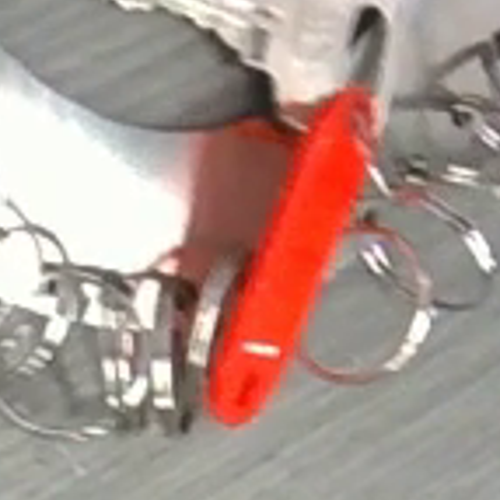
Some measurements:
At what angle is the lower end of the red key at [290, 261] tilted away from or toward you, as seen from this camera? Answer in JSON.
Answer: {"direction": "toward", "degrees": 11}
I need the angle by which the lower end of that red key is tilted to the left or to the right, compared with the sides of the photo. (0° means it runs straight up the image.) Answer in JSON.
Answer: {"direction": "left", "degrees": 23}
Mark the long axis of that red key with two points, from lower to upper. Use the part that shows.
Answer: [221, 423] and [364, 88]
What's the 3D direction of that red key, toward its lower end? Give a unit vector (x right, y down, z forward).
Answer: (-0.38, 0.91, -0.18)
